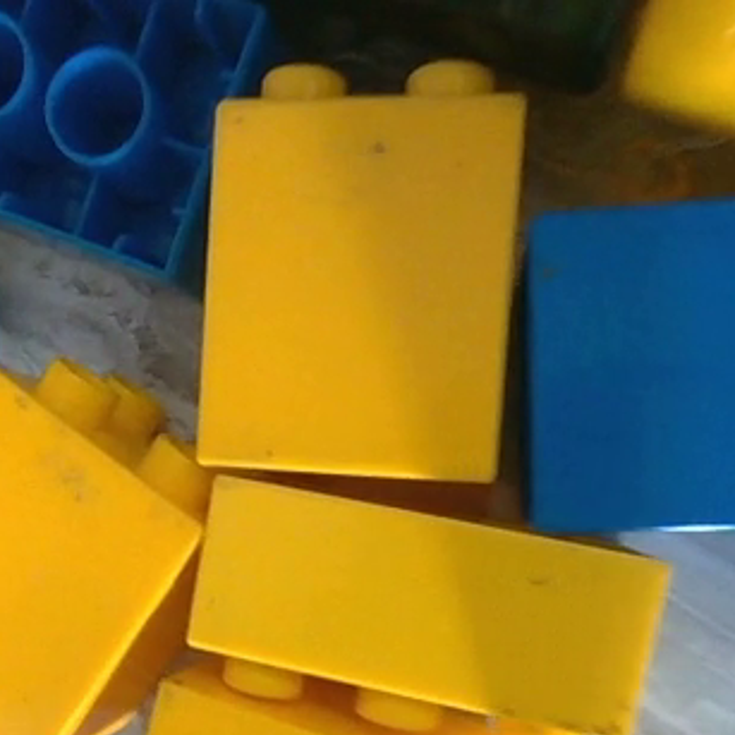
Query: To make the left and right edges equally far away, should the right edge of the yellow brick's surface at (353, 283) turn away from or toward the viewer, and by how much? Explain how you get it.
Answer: Normal (right, down, forward): [-0.13, -0.14, -0.98]
Result: turn it 9° away from the viewer
